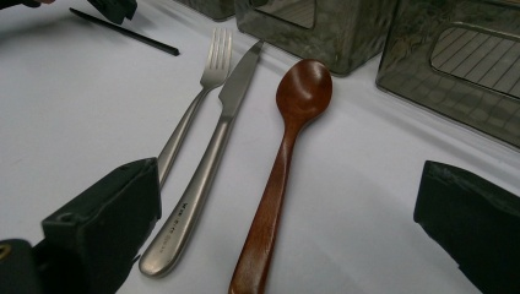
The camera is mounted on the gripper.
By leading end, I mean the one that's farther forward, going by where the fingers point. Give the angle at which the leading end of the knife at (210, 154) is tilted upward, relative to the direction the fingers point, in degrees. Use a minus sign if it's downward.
32
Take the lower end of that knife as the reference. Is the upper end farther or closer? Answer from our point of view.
farther
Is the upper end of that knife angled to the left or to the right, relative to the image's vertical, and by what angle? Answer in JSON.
{"direction": "right", "degrees": 22}
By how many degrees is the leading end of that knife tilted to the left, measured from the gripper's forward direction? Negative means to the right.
-13
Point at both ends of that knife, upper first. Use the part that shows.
(257, 38) and (160, 280)
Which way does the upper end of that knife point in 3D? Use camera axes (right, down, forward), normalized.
[0.19, -0.75, 0.63]
